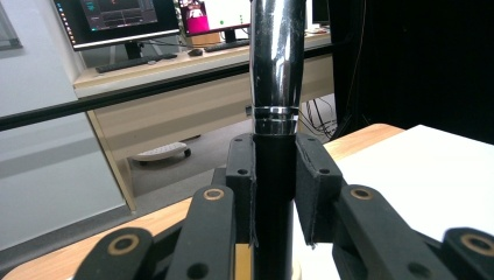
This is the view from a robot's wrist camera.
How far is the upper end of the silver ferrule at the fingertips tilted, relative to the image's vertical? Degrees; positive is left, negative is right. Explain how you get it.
Ends: upper (277, 0); lower (274, 135)
Result: -1
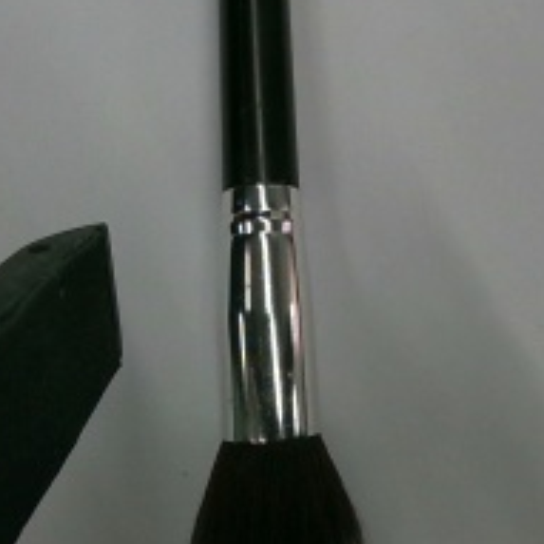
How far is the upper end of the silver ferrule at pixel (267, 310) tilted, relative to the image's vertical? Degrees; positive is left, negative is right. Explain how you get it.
Ends: upper (262, 185); lower (273, 441)
Result: 2
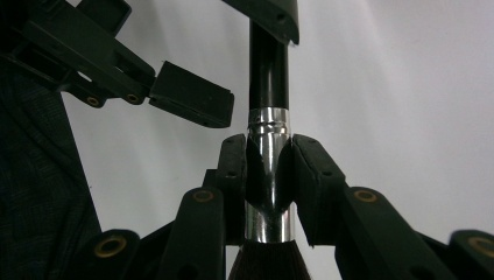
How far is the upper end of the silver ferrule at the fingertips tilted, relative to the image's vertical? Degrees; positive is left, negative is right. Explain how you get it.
Ends: upper (270, 107); lower (267, 242)
Result: -1
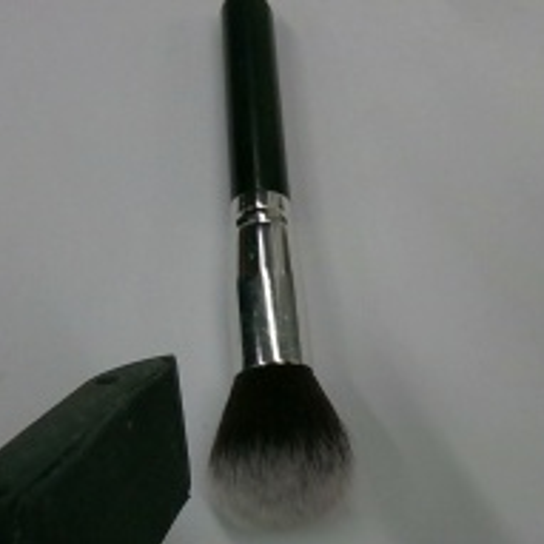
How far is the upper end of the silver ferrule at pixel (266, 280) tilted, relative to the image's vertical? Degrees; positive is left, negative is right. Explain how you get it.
Ends: upper (258, 192); lower (273, 365)
Result: 5
